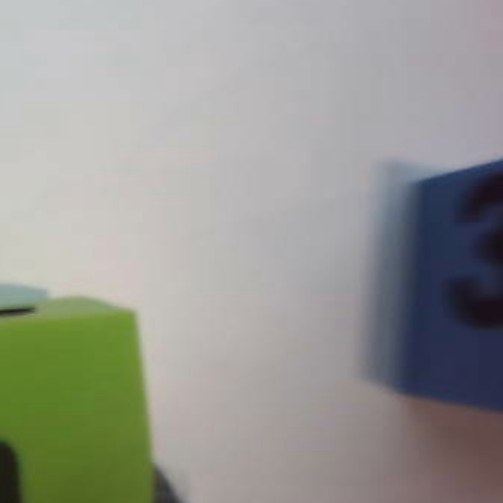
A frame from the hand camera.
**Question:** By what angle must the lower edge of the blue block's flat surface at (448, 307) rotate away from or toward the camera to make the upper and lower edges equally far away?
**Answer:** Turn it 5° away from the camera

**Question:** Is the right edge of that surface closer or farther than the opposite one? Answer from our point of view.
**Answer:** Closer

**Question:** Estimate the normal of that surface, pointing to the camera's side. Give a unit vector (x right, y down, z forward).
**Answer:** (-0.91, -0.09, -0.40)

